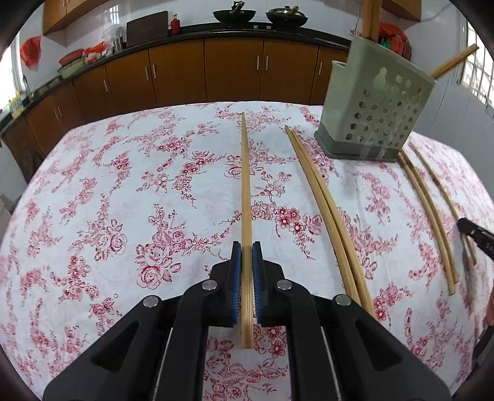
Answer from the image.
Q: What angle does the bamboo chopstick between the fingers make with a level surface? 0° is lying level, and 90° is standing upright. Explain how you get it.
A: Ends: upper [245, 112]; lower [247, 348]
Axis, lower to upper (right, down, forward): x=-0.01, y=-0.77, z=0.63
Up: x=0.04, y=-0.62, z=-0.78
Result: 1 deg
